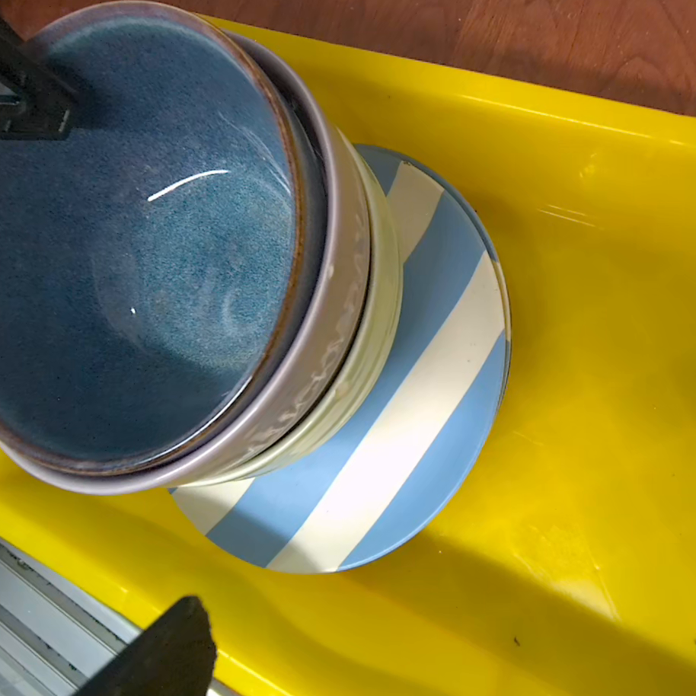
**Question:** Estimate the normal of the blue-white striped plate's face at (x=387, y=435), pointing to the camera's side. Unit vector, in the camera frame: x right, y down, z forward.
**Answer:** [-0.48, -0.19, -0.86]

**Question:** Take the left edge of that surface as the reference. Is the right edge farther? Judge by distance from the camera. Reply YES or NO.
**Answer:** NO

